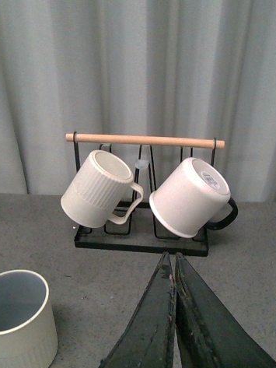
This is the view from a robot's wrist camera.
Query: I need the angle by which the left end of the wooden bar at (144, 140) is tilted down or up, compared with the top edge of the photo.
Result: 3° up
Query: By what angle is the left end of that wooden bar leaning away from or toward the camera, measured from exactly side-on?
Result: 6° away
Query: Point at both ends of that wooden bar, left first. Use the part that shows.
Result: (65, 137) and (224, 144)
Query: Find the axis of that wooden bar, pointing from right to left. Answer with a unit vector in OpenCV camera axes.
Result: (-0.99, -0.06, 0.11)
